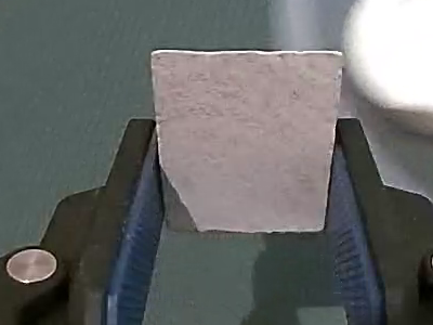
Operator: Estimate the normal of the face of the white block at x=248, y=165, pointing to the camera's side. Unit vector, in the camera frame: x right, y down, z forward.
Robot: (-0.01, 0.48, -0.87)
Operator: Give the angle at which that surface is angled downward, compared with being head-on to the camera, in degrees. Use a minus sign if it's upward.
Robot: 29
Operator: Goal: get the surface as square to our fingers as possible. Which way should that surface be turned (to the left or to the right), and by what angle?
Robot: turn it 2° left
